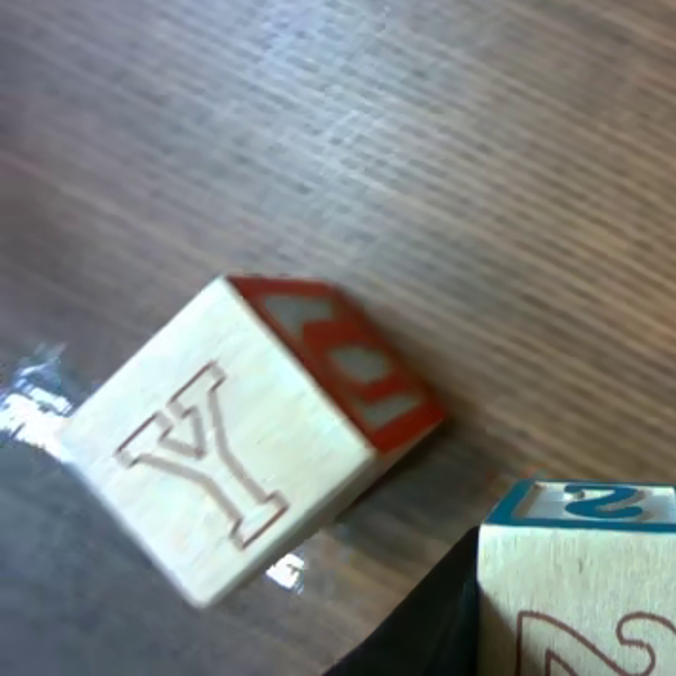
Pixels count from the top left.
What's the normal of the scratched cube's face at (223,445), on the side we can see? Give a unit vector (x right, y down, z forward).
x=-0.42, y=0.04, z=-0.91
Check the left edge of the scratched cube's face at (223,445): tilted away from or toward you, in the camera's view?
Away.
